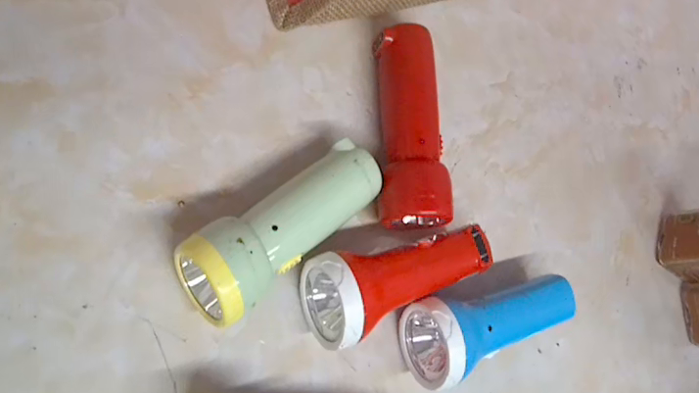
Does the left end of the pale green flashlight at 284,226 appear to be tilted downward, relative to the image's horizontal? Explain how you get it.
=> Ends: left 190,297; right 373,159
Result: Yes
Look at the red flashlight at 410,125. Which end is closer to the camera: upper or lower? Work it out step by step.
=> Ends: lower 418,227; upper 403,24
Axis, upper to lower (right, down, forward): [0.04, 0.96, -0.27]
Result: Lower
